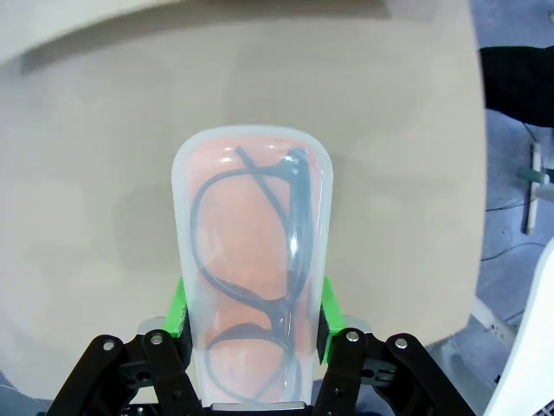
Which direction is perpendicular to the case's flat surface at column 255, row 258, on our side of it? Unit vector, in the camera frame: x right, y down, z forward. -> (0.05, 0.15, -0.99)
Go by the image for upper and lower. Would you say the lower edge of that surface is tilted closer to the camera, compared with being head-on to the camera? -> no
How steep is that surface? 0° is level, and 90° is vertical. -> 9°
